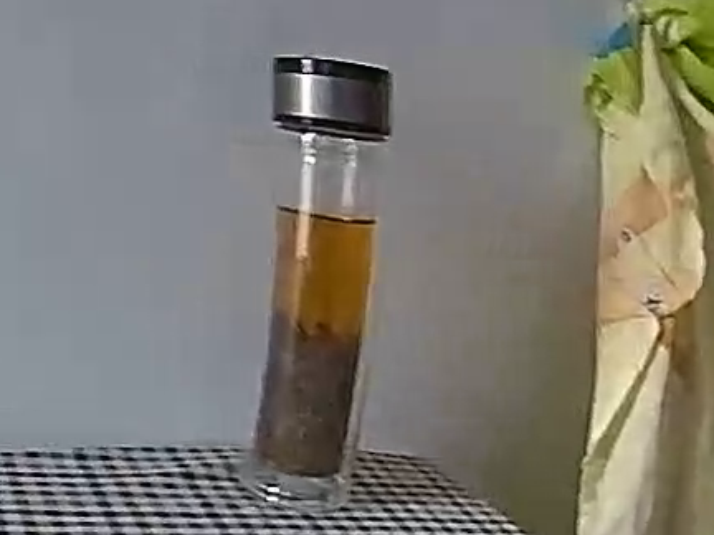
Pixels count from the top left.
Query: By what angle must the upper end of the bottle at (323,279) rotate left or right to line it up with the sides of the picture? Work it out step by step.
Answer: Ends: upper (331,57); lower (293,499)
Result: Turn it 5 degrees left
